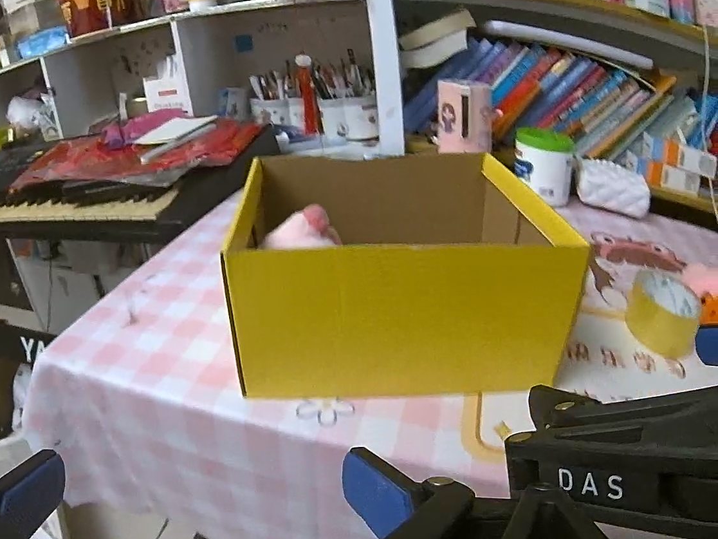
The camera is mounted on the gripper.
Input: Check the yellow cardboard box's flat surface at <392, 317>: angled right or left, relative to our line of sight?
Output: Right
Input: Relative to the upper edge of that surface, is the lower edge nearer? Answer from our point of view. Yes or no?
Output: No
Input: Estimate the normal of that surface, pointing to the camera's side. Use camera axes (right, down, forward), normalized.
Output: (0.09, 0.49, -0.87)
